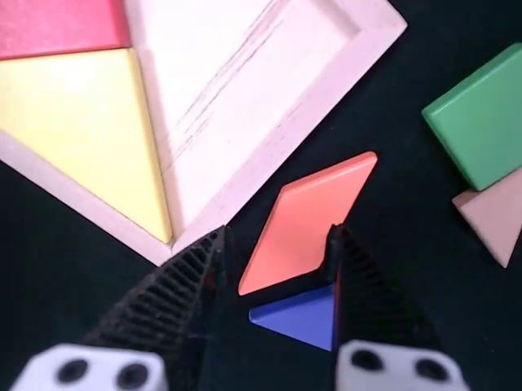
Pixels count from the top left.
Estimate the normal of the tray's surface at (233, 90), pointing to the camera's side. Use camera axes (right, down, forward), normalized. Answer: x=0.01, y=0.38, z=-0.92
